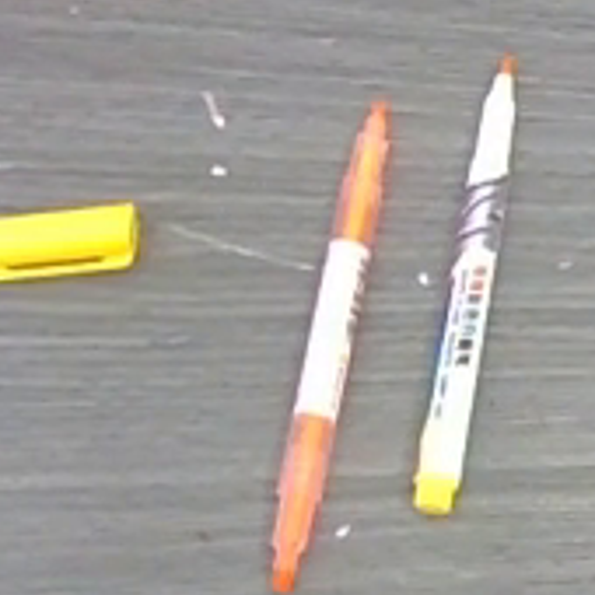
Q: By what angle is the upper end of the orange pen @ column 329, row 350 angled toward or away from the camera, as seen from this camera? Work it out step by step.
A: Ends: upper column 380, row 102; lower column 280, row 593
Axis, lower to upper (right, down, forward): x=0.21, y=-0.89, z=0.39
Result: 22° away from the camera.
